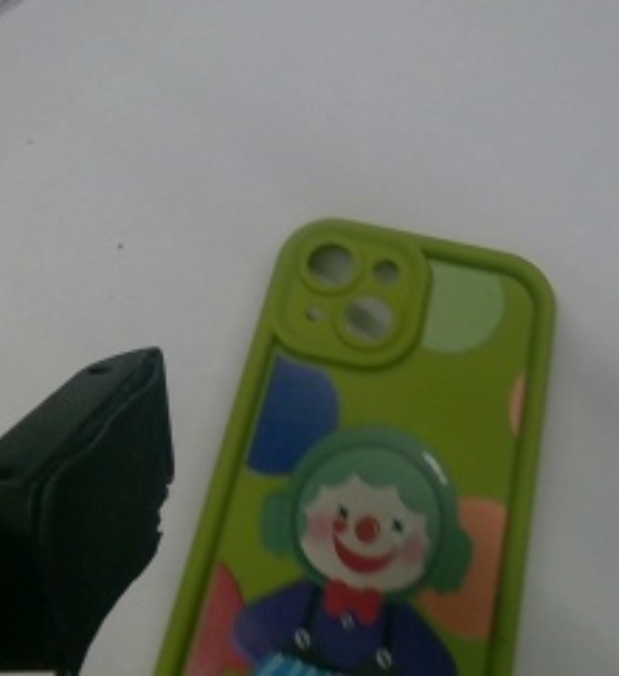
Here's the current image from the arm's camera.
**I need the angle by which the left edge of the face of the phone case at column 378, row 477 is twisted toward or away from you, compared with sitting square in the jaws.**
0°

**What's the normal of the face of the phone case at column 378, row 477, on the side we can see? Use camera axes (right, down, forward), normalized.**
(-0.07, -0.35, -0.93)

